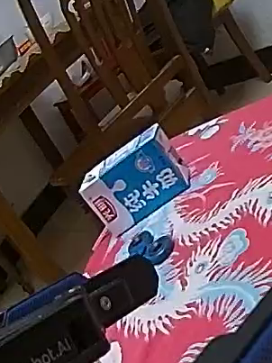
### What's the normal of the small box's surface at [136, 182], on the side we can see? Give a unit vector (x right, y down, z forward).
[-0.13, 0.45, -0.89]

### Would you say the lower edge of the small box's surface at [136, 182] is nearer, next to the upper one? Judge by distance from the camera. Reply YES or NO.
NO

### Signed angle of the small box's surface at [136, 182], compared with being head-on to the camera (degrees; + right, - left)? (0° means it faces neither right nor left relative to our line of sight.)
-8

